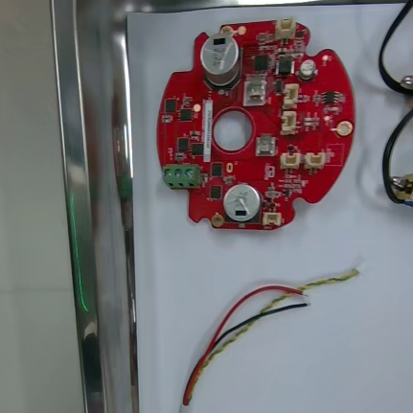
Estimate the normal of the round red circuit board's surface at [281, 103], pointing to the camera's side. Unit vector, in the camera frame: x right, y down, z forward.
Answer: [-0.16, -0.06, -0.99]
